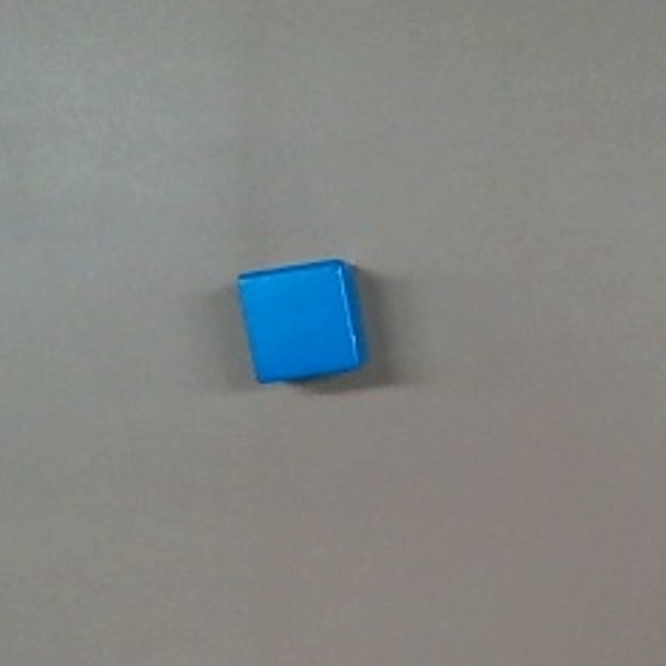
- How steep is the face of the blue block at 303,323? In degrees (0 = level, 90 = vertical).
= 1 degree
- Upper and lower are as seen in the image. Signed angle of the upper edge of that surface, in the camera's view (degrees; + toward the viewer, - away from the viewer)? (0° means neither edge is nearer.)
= 1
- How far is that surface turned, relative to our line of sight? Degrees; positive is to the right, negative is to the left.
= -7
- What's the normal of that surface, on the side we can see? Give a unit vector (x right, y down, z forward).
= (-0.09, 0.02, -1.00)
